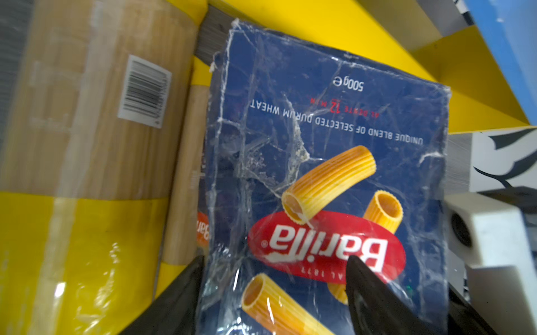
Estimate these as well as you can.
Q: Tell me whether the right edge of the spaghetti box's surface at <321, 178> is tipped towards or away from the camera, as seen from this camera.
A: Away
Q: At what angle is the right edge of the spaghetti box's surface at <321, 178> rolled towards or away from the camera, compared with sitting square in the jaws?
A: Away by 11°
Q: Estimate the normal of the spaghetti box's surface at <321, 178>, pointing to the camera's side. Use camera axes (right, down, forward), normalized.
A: [0.17, -0.03, -0.98]
